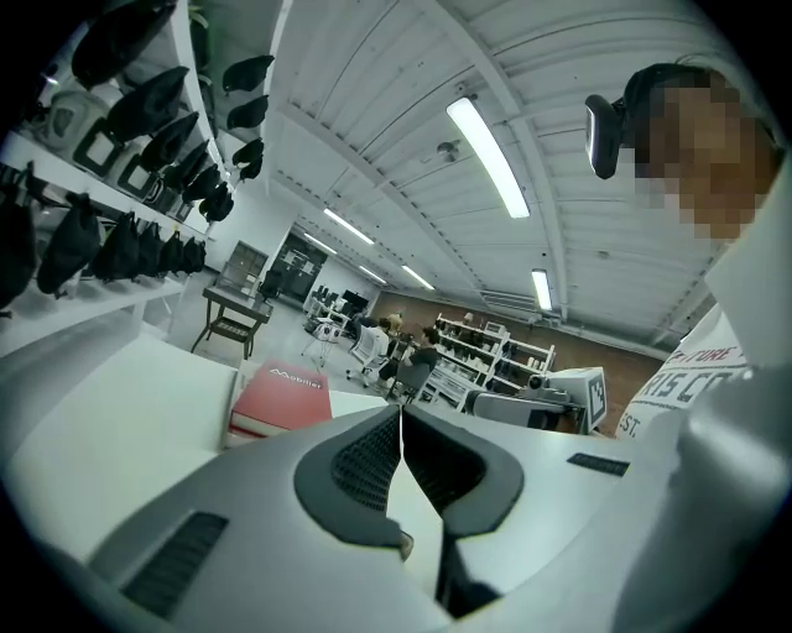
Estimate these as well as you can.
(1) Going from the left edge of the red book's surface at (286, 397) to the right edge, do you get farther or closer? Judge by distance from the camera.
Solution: farther
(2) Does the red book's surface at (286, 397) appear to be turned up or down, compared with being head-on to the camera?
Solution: up
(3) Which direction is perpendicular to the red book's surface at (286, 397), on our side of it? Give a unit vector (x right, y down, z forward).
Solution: [0.43, -0.90, 0.03]
